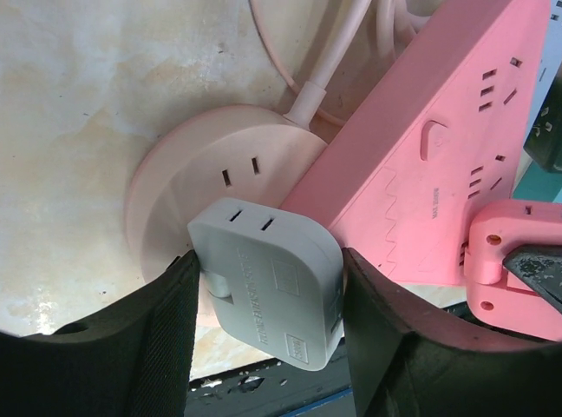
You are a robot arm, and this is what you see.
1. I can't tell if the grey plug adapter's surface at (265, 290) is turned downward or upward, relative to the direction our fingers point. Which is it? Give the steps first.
Normal (right, down, forward): [-0.45, 0.52, -0.73]
Fingers: [-0.01, -0.76, 0.65]
Result: up
